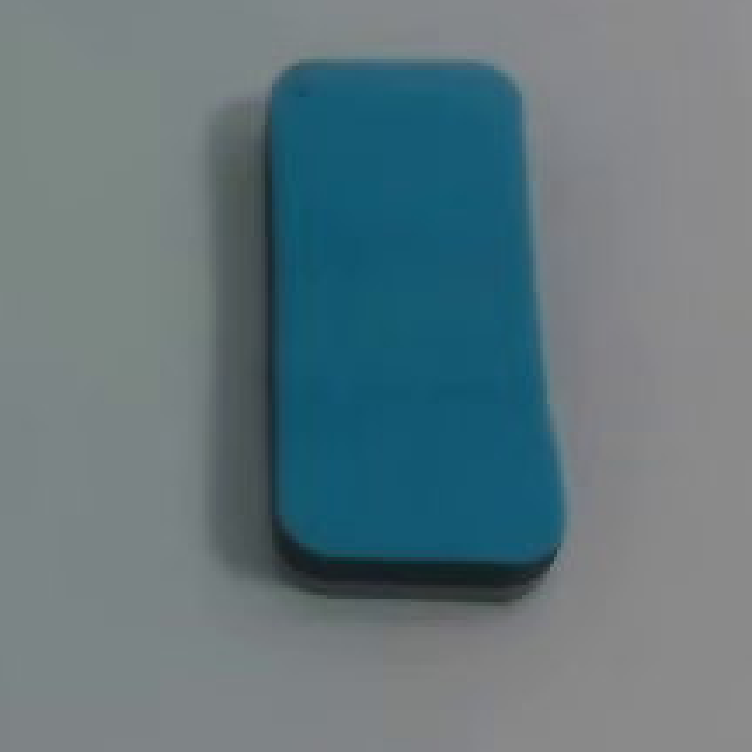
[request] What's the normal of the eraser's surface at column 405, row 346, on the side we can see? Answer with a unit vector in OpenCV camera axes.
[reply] (0.11, -0.38, -0.92)
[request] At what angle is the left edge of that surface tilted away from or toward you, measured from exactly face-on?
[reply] toward by 8 deg
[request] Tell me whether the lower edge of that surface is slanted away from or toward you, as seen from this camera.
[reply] toward
